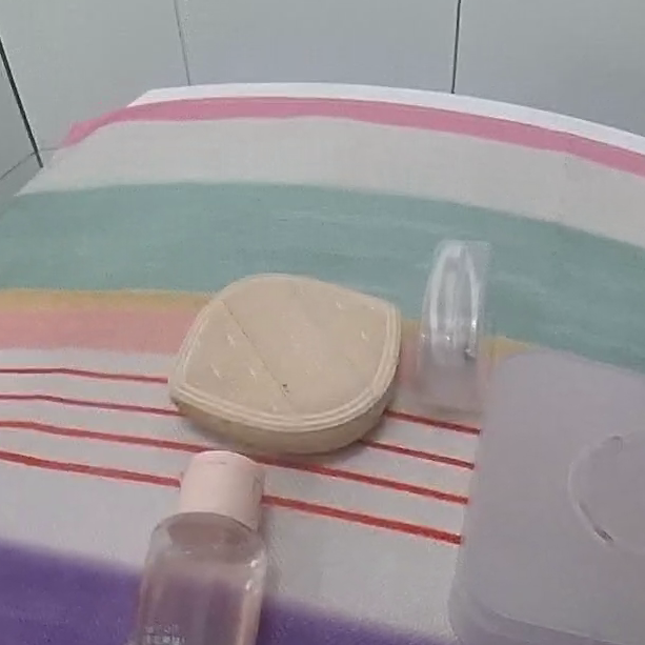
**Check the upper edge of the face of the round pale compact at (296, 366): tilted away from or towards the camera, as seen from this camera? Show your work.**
Normal (right, down, forward): x=-0.06, y=-0.74, z=-0.67
Result: away from the camera

